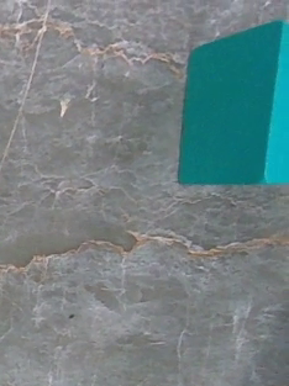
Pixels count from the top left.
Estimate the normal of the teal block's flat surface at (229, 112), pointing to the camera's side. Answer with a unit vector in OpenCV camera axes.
[-0.81, 0.01, -0.58]
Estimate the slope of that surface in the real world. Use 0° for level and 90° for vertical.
90 degrees
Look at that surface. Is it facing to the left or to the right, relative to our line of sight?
left
